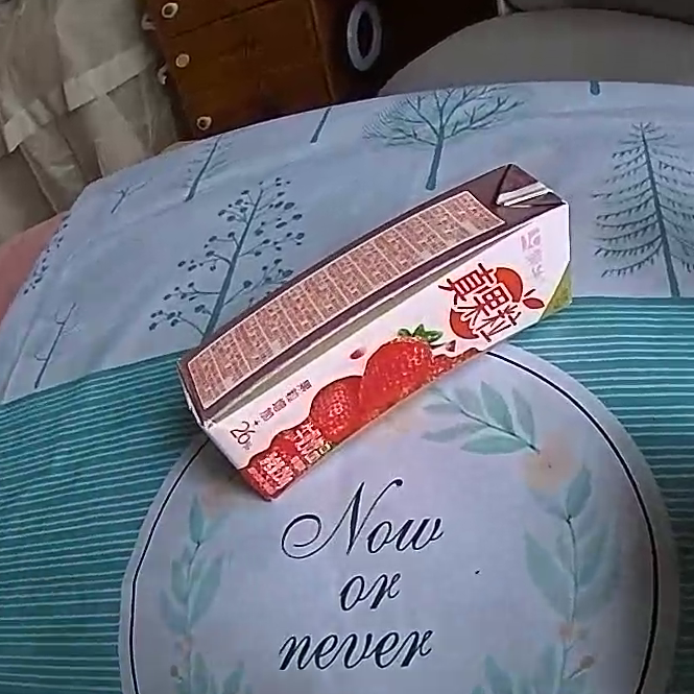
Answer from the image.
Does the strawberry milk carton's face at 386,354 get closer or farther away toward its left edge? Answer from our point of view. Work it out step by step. Normal (right, down, forward): (0.41, 0.53, -0.74)
Result: closer
